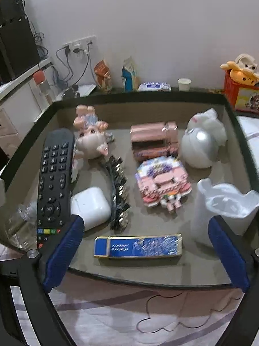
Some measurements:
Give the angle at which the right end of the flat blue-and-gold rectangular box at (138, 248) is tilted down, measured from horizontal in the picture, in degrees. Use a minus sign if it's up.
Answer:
-1
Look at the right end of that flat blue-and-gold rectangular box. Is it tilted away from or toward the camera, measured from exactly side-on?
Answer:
Toward
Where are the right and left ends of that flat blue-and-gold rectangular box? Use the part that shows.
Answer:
(182, 246) and (93, 247)
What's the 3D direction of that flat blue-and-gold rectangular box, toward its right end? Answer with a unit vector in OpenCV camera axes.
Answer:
[0.98, -0.07, -0.18]
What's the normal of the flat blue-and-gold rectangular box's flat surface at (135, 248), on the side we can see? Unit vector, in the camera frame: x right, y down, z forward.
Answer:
[-0.19, -0.52, -0.83]
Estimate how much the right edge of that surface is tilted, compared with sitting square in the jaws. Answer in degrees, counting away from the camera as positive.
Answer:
-7
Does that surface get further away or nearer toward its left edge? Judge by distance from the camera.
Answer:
Further away
